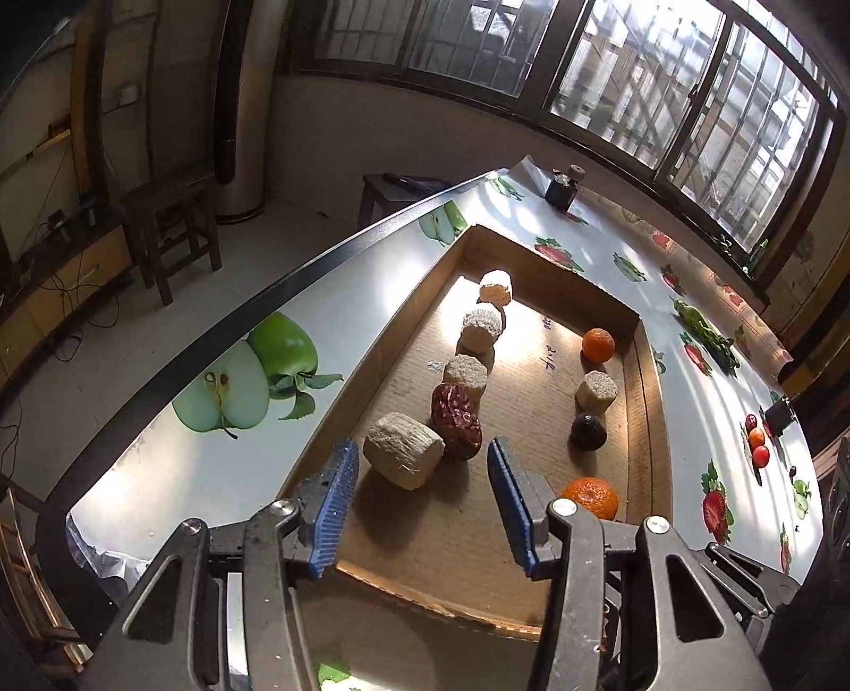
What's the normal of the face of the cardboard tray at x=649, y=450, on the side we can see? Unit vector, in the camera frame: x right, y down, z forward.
(-0.82, -0.56, -0.09)

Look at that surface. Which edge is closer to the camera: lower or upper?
lower

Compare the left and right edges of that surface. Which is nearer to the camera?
right

